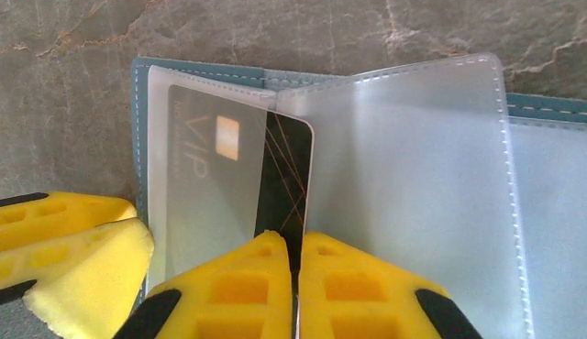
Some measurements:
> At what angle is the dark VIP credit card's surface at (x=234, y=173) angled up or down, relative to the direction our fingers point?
19 degrees up
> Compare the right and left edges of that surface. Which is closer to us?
the right edge
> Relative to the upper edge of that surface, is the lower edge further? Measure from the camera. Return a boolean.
true
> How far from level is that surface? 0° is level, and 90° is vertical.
8 degrees
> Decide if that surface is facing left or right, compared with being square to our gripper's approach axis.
left
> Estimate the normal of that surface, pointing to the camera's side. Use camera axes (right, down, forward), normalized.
x=-0.61, y=0.22, z=-0.76
